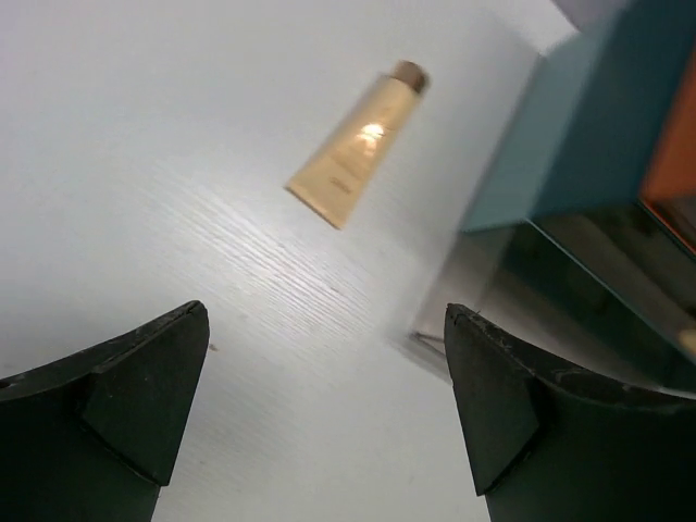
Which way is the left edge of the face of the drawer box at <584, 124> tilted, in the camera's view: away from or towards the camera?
Away from the camera
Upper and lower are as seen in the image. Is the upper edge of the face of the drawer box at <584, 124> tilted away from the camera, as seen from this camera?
Yes
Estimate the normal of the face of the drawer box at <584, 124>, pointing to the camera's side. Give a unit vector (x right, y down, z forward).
x=-0.78, y=-0.54, z=-0.30
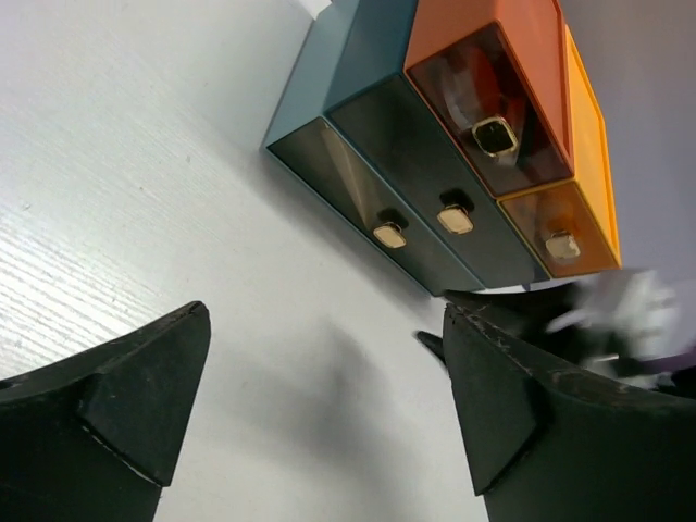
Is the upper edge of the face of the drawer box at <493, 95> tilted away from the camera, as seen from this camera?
No
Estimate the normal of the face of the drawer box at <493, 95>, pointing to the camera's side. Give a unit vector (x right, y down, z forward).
x=-0.17, y=0.85, z=-0.51
